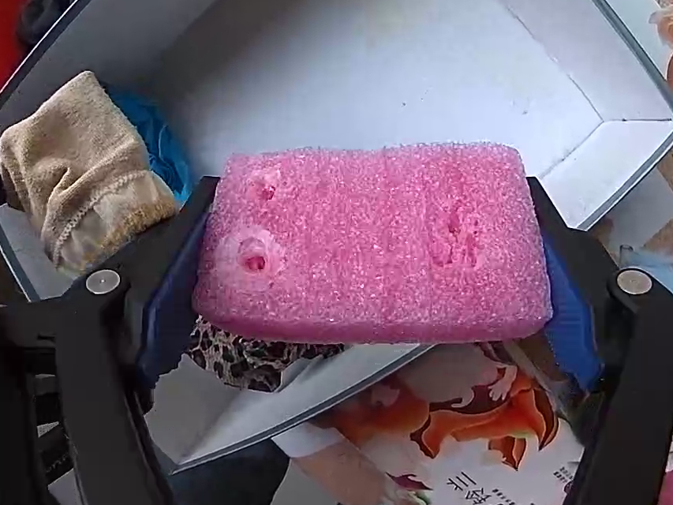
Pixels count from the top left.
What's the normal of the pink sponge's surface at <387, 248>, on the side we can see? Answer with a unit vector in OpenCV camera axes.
x=-0.13, y=-0.37, z=-0.92
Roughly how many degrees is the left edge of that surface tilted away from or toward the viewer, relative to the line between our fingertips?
5 degrees away from the viewer.
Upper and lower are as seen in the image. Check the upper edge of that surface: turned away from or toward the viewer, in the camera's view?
Away from the viewer.
